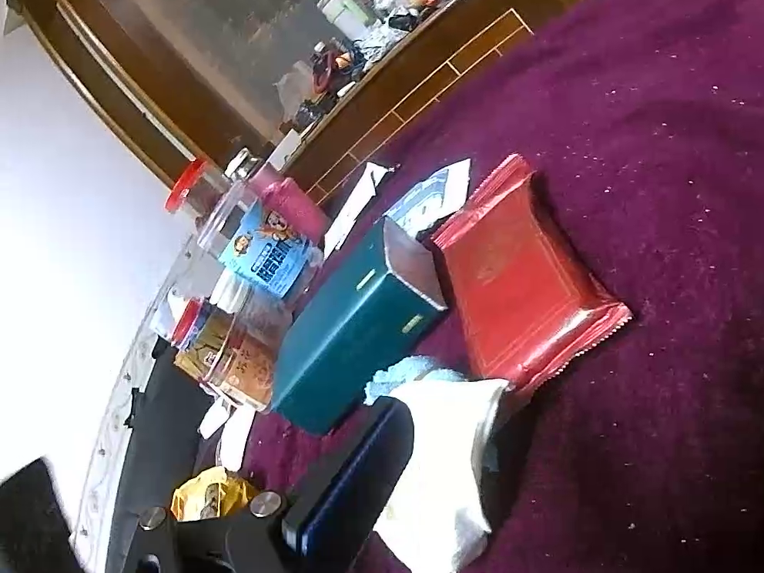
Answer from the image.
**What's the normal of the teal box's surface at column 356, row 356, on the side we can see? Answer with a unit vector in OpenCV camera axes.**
(-0.02, 0.49, -0.87)

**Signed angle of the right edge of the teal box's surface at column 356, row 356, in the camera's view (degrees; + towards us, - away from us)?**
3

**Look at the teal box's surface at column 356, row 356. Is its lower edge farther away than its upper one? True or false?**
true

